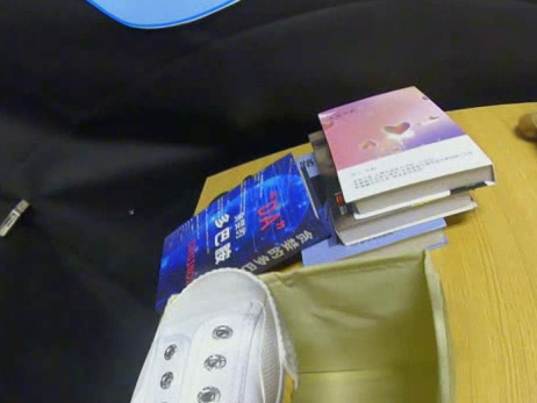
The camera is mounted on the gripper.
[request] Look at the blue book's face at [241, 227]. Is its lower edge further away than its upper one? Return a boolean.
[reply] False
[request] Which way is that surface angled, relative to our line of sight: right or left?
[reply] Left
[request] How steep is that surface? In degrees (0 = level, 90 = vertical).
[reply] 11 deg
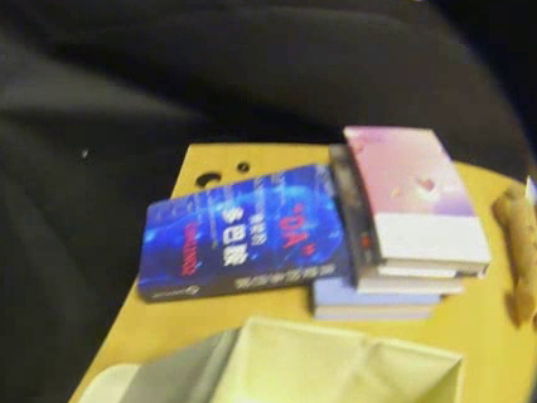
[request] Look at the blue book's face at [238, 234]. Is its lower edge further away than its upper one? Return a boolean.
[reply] False
